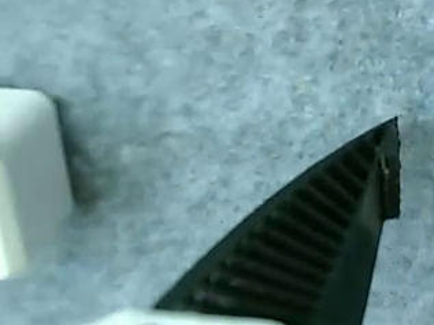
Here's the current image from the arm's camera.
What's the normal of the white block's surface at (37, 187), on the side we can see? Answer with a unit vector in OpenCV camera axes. [0.96, 0.04, -0.27]
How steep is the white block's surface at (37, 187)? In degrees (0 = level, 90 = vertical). 89 degrees
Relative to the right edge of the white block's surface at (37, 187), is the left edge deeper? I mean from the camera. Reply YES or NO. NO
